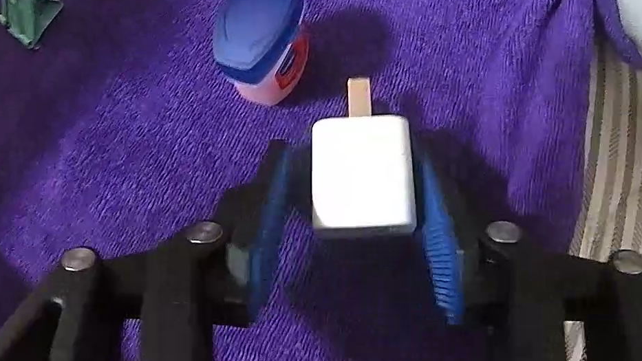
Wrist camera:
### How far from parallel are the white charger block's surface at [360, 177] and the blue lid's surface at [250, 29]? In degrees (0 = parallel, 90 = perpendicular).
6 degrees

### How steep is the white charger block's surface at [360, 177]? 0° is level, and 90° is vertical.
3 degrees

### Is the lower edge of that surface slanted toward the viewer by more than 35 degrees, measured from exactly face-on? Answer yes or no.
No

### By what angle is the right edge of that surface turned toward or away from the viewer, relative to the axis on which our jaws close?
Toward the viewer by 6 degrees

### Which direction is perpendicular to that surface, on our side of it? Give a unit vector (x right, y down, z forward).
x=-0.17, y=-0.22, z=-0.96

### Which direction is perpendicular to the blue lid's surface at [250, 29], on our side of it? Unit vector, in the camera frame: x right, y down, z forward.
x=-0.12, y=-0.13, z=-0.98

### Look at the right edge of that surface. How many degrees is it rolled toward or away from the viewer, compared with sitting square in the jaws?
Toward the viewer by 3 degrees

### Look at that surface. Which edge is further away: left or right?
The left edge

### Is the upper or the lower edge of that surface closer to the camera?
The lower edge

